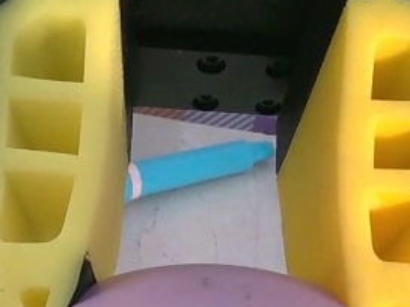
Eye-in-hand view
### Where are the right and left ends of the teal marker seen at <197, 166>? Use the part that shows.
<274, 148> and <121, 184>

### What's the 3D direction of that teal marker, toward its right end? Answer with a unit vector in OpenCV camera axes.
[0.80, -0.18, 0.57]

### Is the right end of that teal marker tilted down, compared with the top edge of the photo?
No.

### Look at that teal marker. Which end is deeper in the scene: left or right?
The right end.

